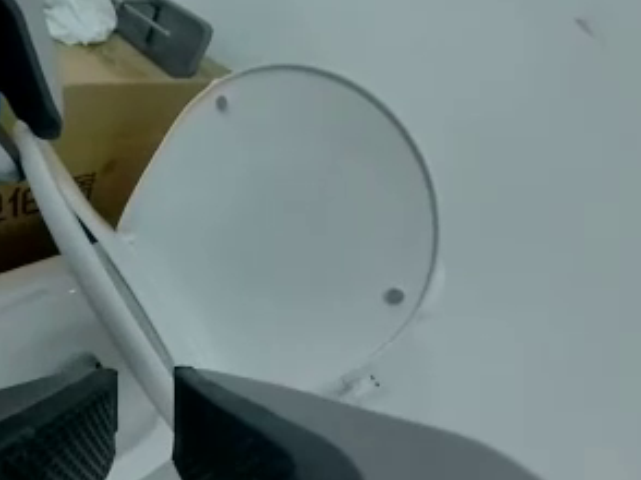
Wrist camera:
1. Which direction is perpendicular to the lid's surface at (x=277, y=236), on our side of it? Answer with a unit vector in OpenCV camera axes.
x=-0.34, y=0.23, z=-0.91
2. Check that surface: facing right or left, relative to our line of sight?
Left.
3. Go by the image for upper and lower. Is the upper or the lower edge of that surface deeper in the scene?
Lower.
